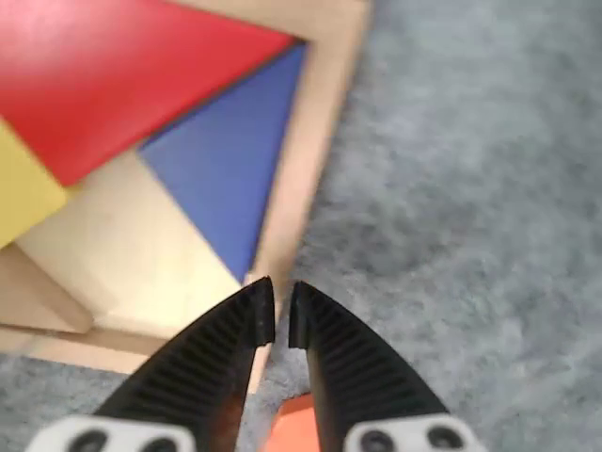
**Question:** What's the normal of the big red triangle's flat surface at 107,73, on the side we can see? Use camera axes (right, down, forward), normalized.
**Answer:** [0.03, 0.42, -0.91]

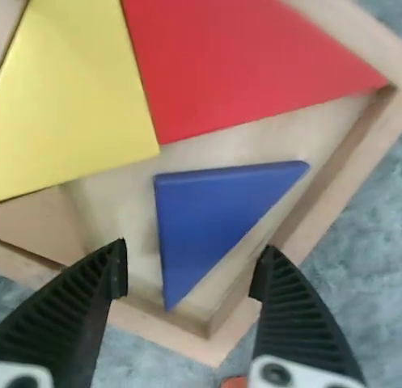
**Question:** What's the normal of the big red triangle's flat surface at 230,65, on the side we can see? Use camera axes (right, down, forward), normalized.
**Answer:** [0.20, 0.32, -0.93]

